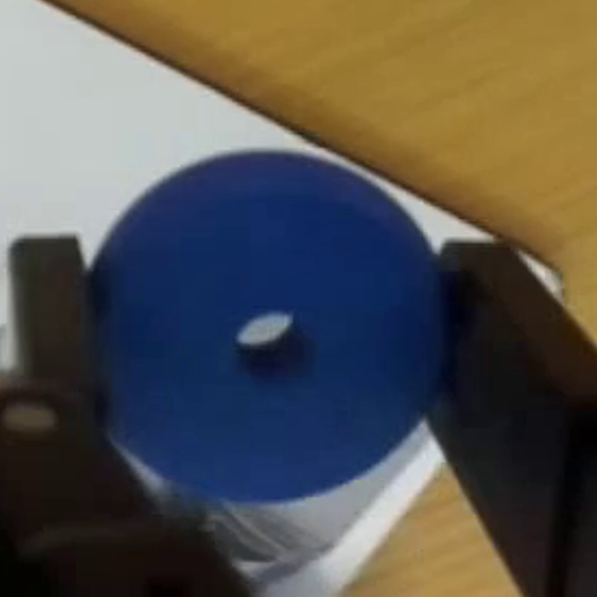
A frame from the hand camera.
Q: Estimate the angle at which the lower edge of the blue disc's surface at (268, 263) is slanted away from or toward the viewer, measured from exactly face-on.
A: Away from the viewer by 16 degrees.
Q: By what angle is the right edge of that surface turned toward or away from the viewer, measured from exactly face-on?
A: Away from the viewer by 5 degrees.
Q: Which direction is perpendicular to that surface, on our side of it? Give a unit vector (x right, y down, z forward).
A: (0.10, 0.29, -0.95)
